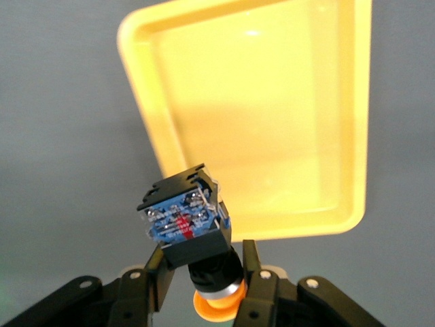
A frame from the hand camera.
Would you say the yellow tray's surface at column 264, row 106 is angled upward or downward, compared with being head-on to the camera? down
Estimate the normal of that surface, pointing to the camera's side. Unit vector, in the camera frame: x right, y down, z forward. (-0.12, 0.46, -0.88)
